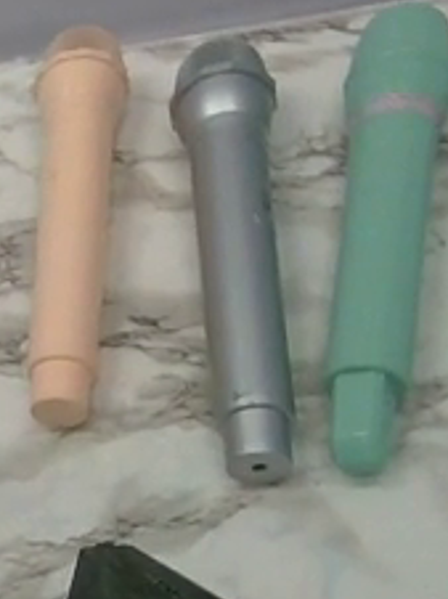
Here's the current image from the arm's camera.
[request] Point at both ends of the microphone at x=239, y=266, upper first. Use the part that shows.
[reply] x=218, y=39 and x=259, y=484
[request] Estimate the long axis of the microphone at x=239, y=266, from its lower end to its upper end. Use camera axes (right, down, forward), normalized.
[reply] [-0.08, -0.80, 0.60]
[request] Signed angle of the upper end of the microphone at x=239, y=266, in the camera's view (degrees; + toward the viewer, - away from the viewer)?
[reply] -40
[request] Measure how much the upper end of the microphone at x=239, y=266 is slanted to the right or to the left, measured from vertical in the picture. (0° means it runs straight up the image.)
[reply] Left by 5°
